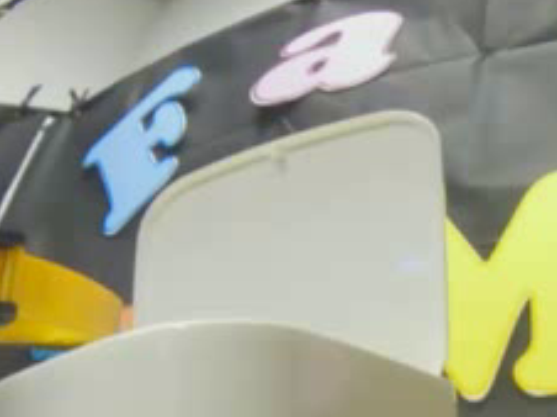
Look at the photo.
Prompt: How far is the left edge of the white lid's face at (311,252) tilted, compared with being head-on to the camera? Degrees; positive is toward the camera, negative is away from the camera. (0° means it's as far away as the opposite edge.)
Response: -31

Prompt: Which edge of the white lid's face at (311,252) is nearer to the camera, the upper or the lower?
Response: Lower

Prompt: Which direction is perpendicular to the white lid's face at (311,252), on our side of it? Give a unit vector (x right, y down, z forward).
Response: [-0.54, -0.29, -0.79]

